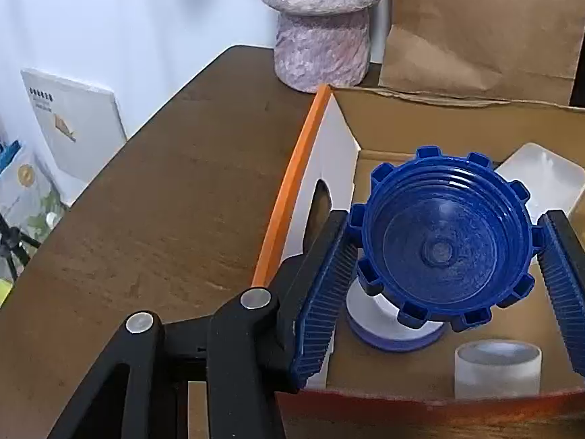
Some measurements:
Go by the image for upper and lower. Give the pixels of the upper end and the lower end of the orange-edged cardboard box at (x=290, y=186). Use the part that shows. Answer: (x=326, y=85) and (x=260, y=287)
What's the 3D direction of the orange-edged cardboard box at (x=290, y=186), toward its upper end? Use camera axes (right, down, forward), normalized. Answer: (0.23, -0.75, 0.63)
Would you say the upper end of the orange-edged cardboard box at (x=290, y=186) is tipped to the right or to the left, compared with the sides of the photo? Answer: right
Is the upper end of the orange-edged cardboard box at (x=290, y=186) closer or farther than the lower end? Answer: farther
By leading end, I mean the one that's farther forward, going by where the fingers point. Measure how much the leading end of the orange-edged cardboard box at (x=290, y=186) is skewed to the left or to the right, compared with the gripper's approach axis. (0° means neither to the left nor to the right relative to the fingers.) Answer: 2 degrees left
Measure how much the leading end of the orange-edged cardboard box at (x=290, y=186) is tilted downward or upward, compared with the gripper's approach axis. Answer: 18 degrees up
